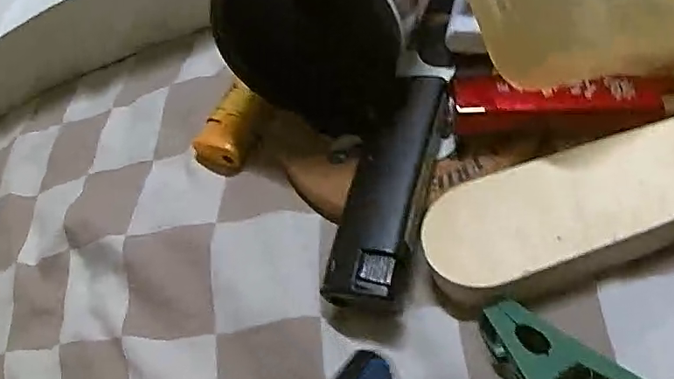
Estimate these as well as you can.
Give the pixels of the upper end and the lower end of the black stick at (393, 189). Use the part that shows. (443, 71) and (351, 310)
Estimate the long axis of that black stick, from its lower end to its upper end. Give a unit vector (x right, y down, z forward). x=0.37, y=-0.82, z=0.44
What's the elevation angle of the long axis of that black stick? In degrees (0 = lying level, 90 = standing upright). 4 degrees
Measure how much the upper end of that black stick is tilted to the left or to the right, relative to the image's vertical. to the right by 21 degrees
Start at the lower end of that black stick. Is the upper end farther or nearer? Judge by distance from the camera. farther
